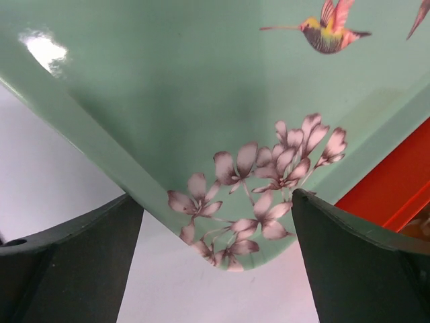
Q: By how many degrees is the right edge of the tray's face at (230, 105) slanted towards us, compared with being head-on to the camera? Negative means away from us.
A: -25
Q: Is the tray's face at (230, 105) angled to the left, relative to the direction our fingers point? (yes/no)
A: no
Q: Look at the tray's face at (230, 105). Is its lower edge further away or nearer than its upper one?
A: further away
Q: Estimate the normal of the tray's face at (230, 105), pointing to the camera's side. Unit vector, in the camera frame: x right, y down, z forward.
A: x=0.36, y=0.39, z=-0.84
